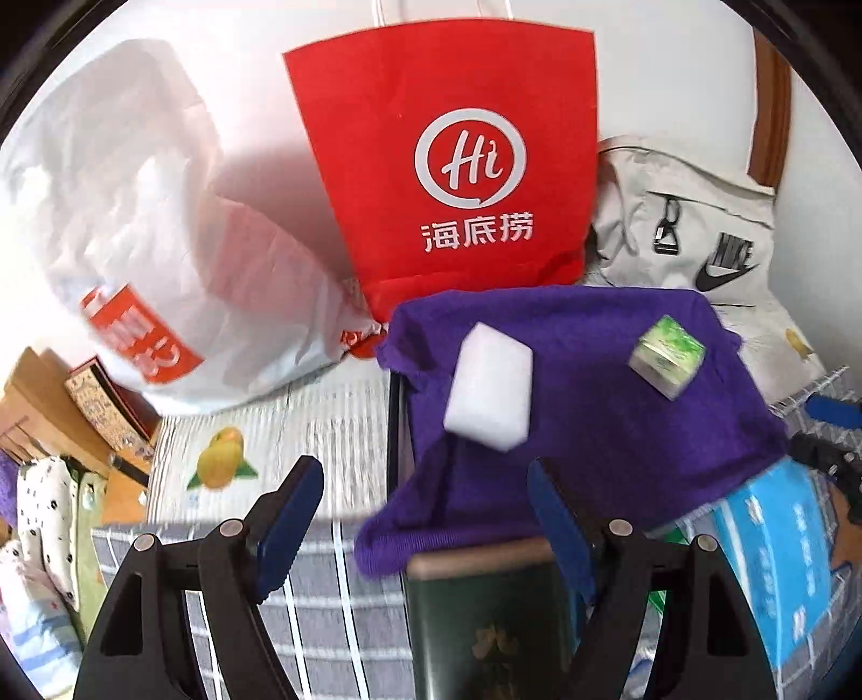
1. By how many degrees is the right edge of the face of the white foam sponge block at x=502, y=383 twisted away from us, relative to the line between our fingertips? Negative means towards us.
18
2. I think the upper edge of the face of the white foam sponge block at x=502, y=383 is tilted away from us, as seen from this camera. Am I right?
yes
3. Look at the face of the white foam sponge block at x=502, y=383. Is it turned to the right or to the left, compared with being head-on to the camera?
to the right
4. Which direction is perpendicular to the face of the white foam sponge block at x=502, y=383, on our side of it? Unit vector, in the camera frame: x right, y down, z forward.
x=0.34, y=-0.54, z=-0.77
